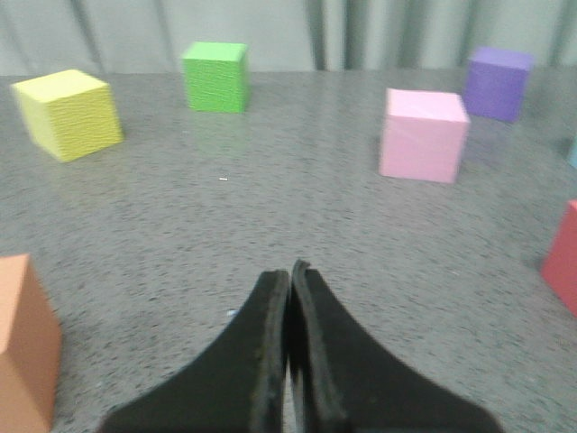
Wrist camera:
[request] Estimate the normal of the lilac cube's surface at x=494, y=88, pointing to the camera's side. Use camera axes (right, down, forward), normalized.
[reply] [-0.52, 0.52, -0.67]
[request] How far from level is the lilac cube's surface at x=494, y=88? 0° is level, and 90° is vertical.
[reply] 89 deg
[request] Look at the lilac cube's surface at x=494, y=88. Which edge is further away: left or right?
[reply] the left edge
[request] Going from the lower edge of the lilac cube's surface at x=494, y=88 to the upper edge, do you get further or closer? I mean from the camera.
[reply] closer
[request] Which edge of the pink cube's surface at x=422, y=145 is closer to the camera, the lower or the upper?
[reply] the upper edge
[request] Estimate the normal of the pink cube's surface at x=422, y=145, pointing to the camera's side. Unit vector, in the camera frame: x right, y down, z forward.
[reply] [-0.21, 0.59, -0.78]
